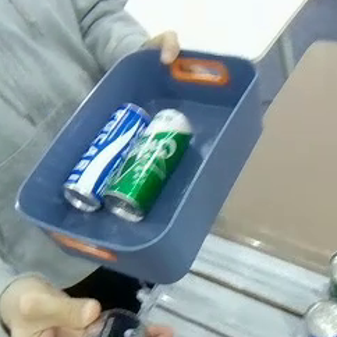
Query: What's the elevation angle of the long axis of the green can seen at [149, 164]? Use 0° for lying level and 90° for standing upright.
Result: 1 degree
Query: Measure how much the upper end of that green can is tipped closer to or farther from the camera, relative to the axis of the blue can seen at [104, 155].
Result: 4 degrees farther
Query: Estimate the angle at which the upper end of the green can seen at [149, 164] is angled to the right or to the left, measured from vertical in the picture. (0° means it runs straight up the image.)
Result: 35 degrees right
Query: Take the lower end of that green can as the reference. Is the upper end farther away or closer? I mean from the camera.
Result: Farther away
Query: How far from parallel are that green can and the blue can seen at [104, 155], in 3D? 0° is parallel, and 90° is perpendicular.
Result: 4 degrees
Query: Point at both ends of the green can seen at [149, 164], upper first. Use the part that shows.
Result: [184, 115] and [115, 214]
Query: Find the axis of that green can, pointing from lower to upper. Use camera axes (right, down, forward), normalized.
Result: x=0.50, y=-0.75, z=0.43
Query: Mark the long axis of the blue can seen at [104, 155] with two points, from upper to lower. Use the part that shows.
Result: [139, 106] and [71, 205]
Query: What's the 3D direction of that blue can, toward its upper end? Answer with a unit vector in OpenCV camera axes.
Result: x=0.50, y=-0.78, z=0.37
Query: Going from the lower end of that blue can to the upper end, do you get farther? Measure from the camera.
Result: Yes
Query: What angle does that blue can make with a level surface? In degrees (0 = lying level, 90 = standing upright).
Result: 4 degrees
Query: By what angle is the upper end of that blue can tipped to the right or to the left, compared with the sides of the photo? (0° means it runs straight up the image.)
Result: 35 degrees right
